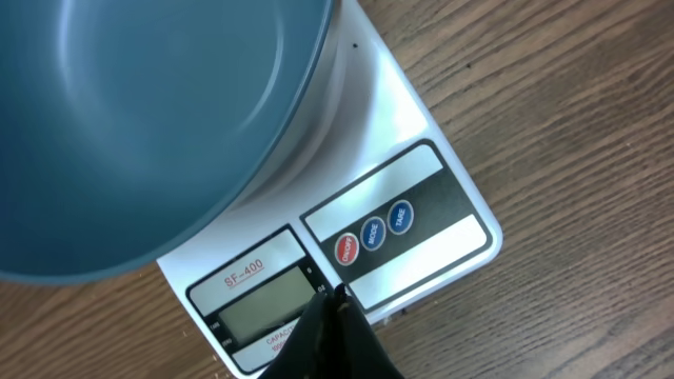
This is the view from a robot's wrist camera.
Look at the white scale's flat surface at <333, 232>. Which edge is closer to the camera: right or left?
right
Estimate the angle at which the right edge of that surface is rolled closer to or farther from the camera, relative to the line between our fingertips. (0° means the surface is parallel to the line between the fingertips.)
closer by 8°
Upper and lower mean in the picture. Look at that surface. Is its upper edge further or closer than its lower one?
closer
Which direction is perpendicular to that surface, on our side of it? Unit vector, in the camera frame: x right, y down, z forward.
[-0.14, 0.14, -0.98]
